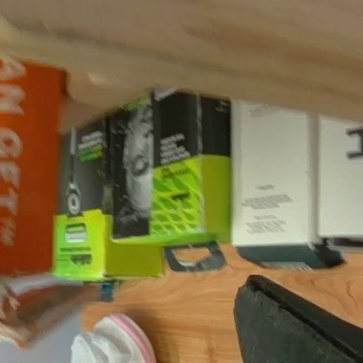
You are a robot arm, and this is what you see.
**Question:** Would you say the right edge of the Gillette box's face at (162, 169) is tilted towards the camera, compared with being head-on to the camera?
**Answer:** yes

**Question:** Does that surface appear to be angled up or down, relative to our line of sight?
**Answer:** up

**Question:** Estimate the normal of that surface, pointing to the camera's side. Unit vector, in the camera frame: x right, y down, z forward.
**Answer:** [-0.79, -0.09, -0.61]

